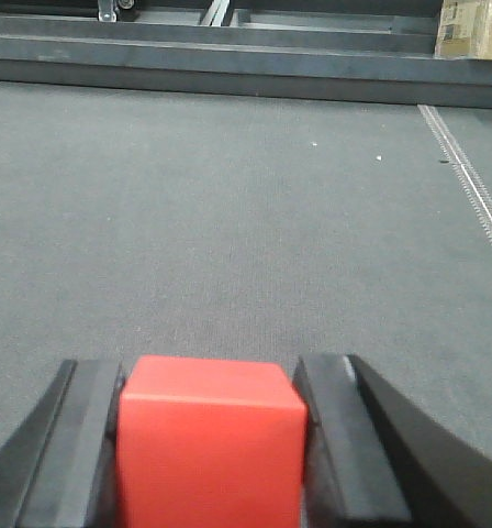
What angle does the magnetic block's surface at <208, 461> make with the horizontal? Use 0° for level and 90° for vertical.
56°
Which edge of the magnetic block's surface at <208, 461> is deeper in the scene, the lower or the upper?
lower
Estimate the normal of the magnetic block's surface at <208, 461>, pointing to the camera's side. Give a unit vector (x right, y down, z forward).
[0.09, 0.08, -0.99]
